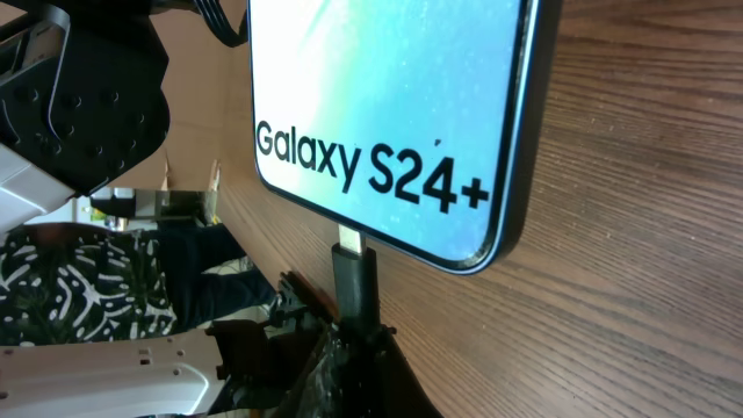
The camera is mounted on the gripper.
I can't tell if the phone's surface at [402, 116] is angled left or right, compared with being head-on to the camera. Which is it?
left
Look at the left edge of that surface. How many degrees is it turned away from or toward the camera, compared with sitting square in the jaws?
away by 45°
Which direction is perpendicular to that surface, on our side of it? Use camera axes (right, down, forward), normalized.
[-0.71, 0.12, -0.69]
